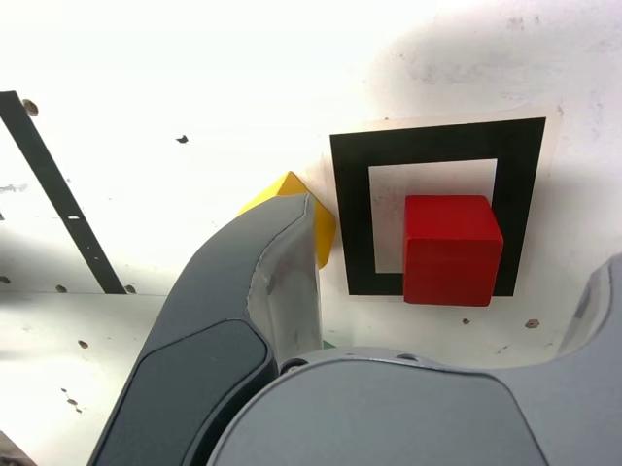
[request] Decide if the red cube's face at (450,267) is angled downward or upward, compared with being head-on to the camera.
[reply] Downward.
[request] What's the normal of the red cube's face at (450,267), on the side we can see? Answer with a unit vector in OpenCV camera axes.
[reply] [-0.16, 0.54, -0.83]
